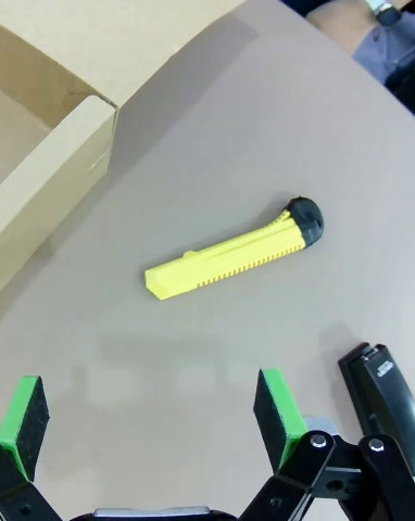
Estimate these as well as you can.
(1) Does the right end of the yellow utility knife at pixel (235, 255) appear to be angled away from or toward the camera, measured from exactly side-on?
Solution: Away.
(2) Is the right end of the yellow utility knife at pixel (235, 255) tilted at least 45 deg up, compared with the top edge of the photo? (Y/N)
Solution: N
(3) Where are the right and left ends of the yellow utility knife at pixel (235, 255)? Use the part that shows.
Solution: (323, 218) and (147, 290)
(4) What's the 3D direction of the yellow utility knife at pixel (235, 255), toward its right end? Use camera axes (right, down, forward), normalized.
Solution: (0.89, -0.36, 0.28)
